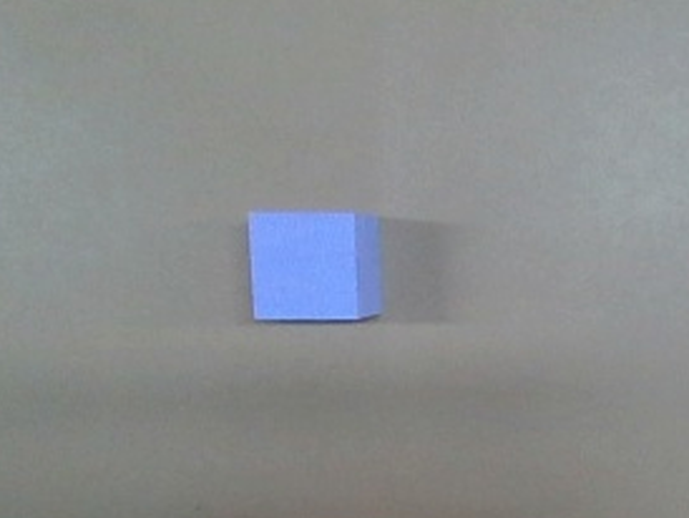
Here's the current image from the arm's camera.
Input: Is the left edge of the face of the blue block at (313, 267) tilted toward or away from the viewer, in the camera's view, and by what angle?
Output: 18° away from the viewer
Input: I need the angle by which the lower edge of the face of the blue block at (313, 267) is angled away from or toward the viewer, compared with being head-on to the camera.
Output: 2° away from the viewer
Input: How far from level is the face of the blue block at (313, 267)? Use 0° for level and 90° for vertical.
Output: 1°
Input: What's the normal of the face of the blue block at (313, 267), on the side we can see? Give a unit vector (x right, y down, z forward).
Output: (-0.28, 0.02, -0.96)
